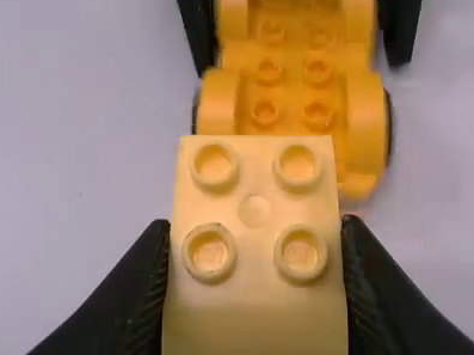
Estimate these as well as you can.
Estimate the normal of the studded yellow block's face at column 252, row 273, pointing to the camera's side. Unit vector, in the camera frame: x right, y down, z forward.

(-0.07, -0.34, -0.94)

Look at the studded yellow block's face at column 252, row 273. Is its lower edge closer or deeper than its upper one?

Closer

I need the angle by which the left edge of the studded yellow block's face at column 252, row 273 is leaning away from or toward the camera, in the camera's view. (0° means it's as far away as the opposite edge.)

2° away from the camera

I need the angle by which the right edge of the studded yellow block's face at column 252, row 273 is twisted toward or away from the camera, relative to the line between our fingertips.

2° toward the camera

